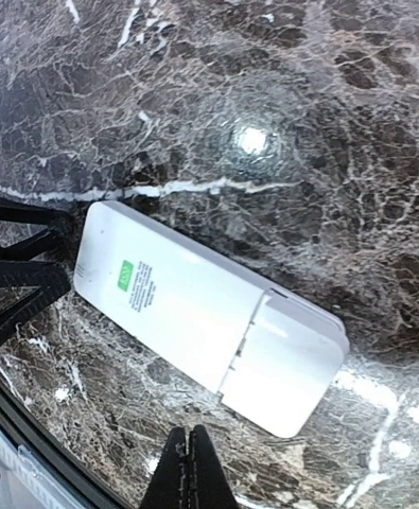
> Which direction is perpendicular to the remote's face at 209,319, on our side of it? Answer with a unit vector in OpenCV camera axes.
(-0.49, 0.09, -0.87)
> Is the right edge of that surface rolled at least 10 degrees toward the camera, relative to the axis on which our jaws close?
Yes.
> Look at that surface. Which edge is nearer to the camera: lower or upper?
The upper edge.
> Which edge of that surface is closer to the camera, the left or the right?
The right edge.
